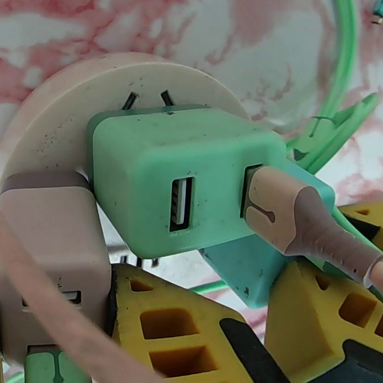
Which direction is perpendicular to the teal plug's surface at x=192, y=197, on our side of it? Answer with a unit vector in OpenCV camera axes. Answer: (0.43, 0.34, -0.83)
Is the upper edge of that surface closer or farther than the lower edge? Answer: closer
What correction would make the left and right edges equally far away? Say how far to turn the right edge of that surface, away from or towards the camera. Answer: turn it towards the camera by 28 deg
